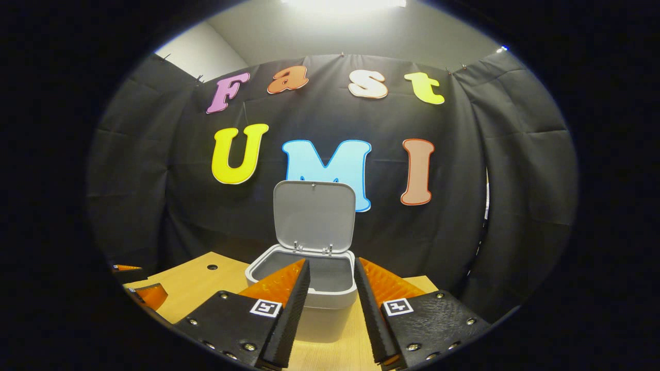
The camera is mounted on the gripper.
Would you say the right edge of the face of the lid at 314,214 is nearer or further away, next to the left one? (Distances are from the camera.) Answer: nearer
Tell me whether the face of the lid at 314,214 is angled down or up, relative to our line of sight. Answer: down
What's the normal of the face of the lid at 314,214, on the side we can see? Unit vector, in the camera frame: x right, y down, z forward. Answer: x=-0.07, y=0.17, z=-0.98
